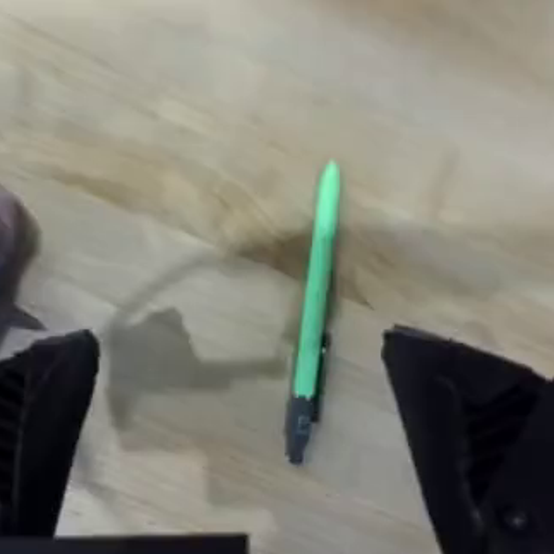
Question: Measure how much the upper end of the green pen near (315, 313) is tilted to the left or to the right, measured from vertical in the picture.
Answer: right by 6°

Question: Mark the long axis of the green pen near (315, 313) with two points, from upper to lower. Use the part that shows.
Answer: (332, 161) and (298, 464)

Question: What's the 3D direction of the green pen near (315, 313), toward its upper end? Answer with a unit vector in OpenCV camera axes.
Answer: (0.11, -0.99, 0.04)

